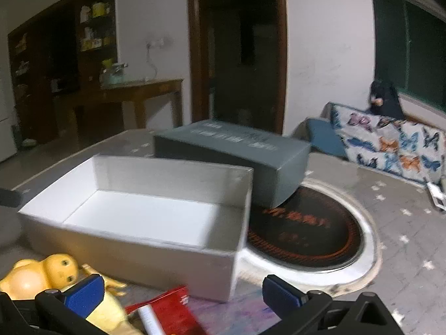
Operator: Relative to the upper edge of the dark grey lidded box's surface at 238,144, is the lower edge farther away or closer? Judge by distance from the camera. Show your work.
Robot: Normal (right, down, forward): x=0.04, y=-0.92, z=-0.38
Result: closer
